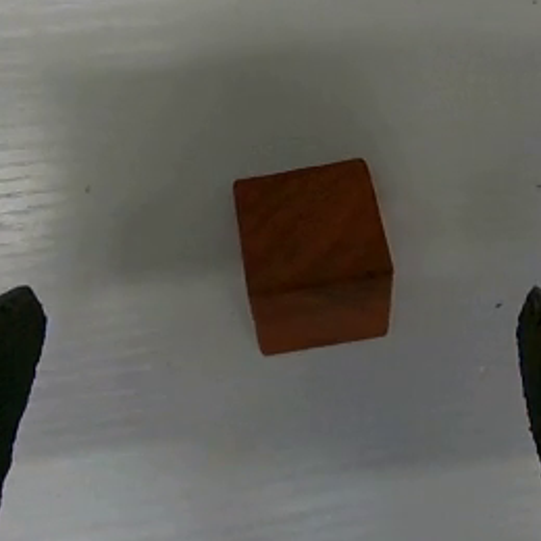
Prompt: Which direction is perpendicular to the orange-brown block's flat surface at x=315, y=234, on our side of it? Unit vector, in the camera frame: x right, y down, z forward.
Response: [-0.06, -0.34, -0.94]

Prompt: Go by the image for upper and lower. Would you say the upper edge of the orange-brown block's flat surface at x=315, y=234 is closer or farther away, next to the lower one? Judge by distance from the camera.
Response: Farther away.

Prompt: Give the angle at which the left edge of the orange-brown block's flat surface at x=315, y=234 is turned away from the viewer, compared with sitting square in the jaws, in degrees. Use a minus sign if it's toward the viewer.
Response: 1

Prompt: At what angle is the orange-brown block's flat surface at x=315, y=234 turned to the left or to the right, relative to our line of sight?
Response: 0 deg.

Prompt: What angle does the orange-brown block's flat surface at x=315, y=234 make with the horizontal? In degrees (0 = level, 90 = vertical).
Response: 35 deg.

